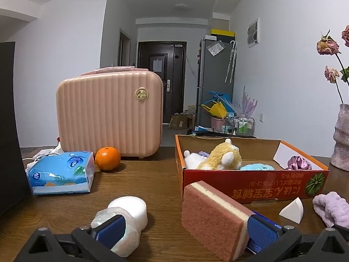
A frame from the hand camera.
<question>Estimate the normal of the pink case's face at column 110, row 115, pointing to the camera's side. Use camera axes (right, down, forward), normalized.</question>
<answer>(0.02, 0.22, -0.98)</answer>
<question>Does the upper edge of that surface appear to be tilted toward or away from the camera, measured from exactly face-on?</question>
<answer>Toward</answer>
